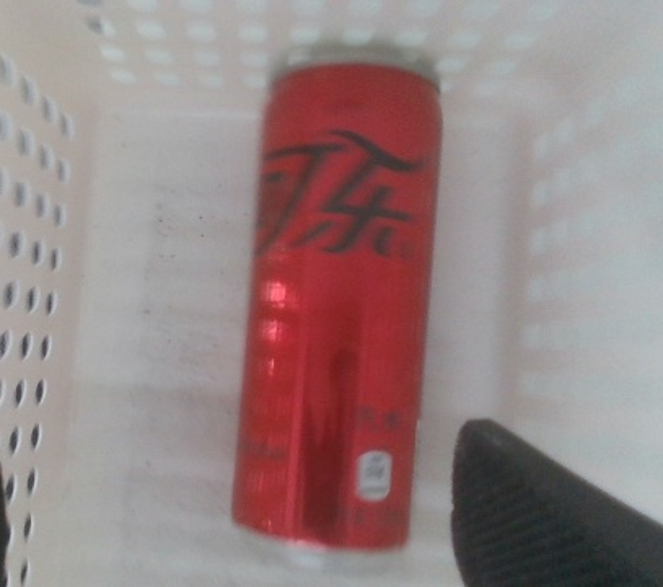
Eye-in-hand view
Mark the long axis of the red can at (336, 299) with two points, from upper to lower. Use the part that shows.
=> (355, 47) and (320, 550)
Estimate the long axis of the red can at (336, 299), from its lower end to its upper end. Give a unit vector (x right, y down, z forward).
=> x=0.07, y=-0.99, z=0.09
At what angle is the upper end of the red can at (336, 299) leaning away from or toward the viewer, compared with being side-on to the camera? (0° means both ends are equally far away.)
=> 5° away from the viewer
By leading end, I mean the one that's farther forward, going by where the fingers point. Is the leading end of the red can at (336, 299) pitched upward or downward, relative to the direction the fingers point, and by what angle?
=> 64° upward
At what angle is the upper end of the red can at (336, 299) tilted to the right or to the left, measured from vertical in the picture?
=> 4° to the right
